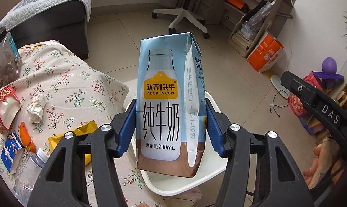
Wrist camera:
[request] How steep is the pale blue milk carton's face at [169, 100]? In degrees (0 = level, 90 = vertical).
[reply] 39°.
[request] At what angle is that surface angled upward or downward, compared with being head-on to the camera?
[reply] 0°.
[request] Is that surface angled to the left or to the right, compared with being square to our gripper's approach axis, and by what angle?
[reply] 13° to the left.
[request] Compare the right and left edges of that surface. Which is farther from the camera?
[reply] The left edge.
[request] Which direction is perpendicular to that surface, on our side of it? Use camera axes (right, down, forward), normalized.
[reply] [-0.16, 0.01, -0.99]
